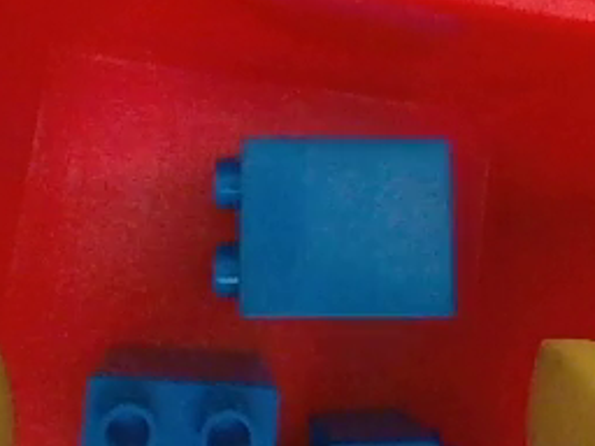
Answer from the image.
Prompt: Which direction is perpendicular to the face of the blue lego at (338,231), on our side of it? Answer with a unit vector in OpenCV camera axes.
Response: [0.09, 0.02, -1.00]

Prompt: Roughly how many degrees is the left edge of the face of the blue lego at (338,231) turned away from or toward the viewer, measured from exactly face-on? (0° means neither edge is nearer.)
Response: 8 degrees toward

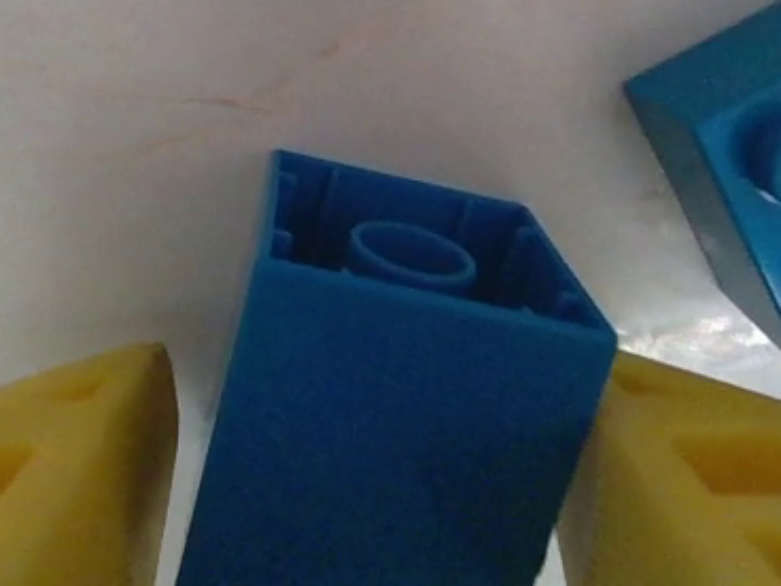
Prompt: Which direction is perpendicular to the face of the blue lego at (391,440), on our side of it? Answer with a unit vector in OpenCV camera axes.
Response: [0.10, 0.41, -0.90]

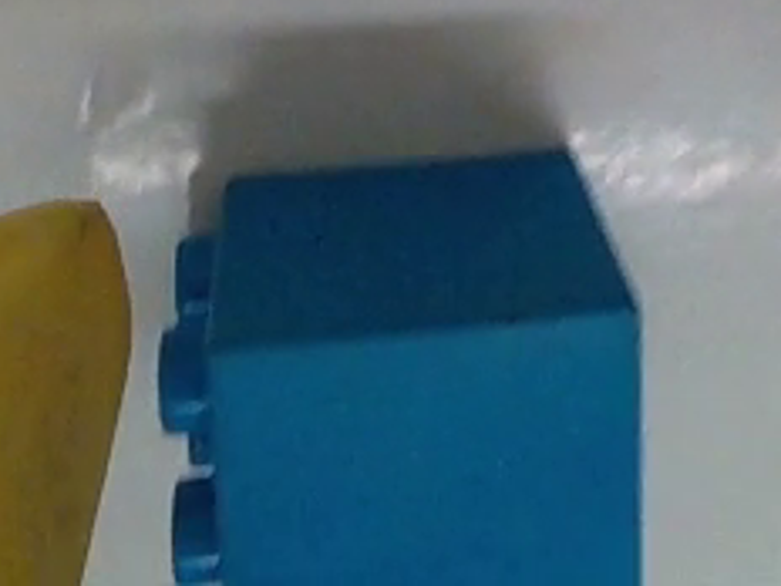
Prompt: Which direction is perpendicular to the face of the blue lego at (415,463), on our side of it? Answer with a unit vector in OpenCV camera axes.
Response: [0.08, 0.52, -0.85]

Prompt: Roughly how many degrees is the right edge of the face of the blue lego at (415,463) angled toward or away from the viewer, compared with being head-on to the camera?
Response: 7 degrees away

